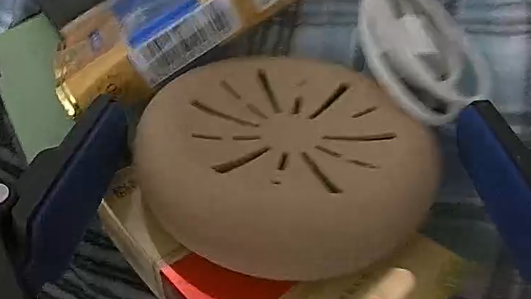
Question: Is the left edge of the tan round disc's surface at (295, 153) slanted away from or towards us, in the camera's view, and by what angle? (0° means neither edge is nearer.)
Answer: Towards by 6 degrees.

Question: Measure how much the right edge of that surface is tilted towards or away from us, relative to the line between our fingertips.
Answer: Away by 4 degrees.

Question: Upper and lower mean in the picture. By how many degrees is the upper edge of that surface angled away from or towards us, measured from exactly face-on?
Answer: Away by 42 degrees.

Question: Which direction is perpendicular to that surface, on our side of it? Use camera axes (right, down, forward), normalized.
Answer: [0.04, -0.67, -0.74]

